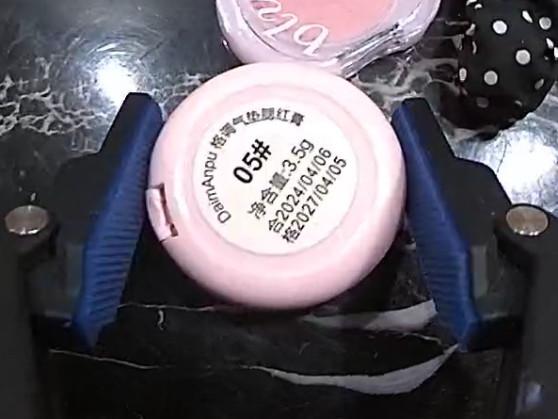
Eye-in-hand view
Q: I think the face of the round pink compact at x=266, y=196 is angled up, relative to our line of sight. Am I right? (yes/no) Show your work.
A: Normal (right, down, forward): [0.02, -0.13, -0.99]
Result: Yes
